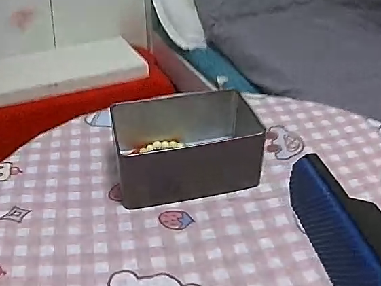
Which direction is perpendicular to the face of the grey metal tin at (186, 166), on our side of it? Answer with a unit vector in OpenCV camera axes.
(0.26, 0.56, -0.79)
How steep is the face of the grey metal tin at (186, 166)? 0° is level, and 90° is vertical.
89 degrees.
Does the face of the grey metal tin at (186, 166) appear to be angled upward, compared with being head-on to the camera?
No.
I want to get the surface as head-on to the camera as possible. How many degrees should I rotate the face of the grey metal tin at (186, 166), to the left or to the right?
Turn it 18 degrees left.
